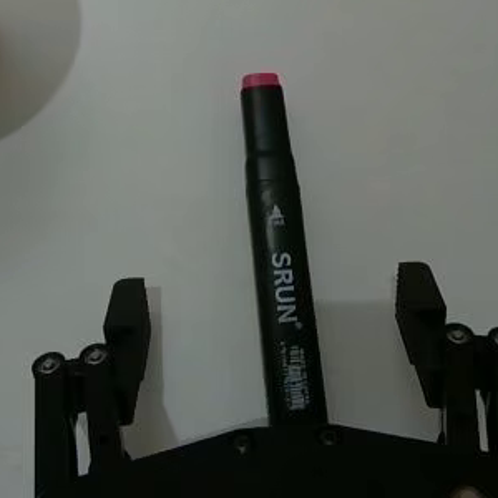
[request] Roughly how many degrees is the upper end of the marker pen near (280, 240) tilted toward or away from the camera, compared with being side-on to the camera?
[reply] away by 10 degrees
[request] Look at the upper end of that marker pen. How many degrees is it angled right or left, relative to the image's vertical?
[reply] left by 7 degrees
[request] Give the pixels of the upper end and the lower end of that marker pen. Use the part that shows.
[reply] (259, 74) and (303, 424)
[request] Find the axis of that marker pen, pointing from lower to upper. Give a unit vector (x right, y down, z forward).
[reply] x=-0.11, y=-0.98, z=0.16
